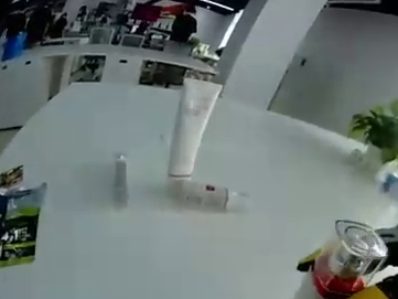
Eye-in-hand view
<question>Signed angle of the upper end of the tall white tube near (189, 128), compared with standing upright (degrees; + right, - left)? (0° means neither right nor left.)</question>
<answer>-1</answer>
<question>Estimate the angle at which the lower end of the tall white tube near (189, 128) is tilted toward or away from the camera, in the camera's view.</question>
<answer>away by 20 degrees</answer>
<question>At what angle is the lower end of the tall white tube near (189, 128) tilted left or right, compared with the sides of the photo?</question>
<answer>left by 15 degrees</answer>
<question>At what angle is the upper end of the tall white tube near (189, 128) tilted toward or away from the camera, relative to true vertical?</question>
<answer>away by 1 degree</answer>
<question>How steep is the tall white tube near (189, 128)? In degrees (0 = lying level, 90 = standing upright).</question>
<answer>88 degrees</answer>
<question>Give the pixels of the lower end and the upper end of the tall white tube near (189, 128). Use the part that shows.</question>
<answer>(178, 178) and (204, 80)</answer>
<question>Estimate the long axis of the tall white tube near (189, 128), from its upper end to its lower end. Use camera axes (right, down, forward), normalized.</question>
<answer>x=-0.22, y=0.89, z=0.39</answer>
